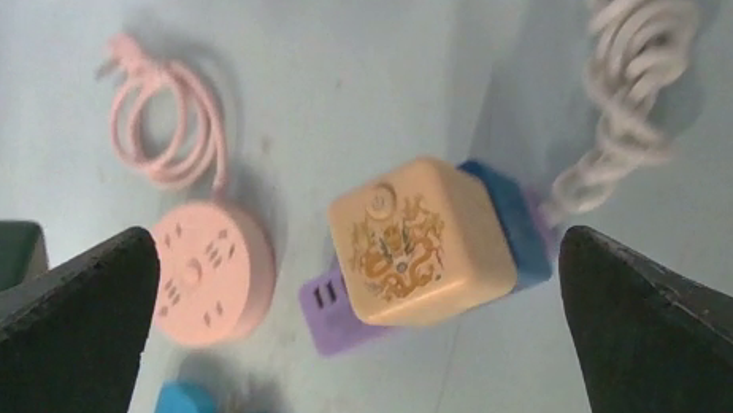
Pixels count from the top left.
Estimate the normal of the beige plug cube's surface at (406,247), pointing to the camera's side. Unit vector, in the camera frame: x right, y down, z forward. x=-0.49, y=-0.14, z=-0.86
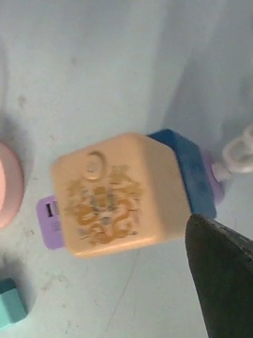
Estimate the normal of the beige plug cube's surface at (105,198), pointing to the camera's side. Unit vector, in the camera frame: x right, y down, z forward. x=-0.39, y=-0.08, z=-0.92
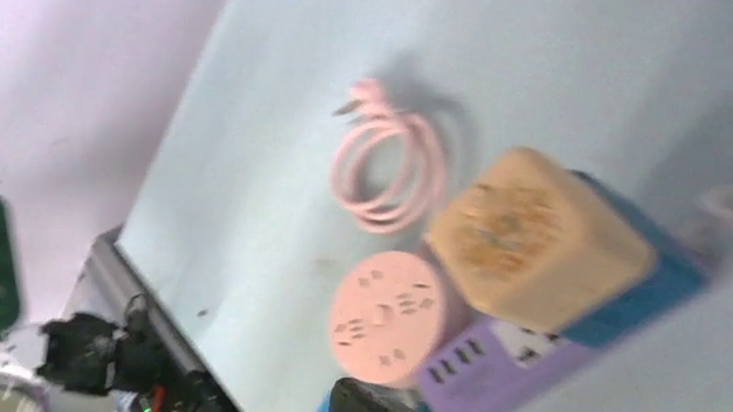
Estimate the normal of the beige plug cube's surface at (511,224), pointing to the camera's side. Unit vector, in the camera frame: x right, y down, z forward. x=-0.63, y=-0.30, z=-0.72
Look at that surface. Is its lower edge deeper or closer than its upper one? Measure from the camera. closer
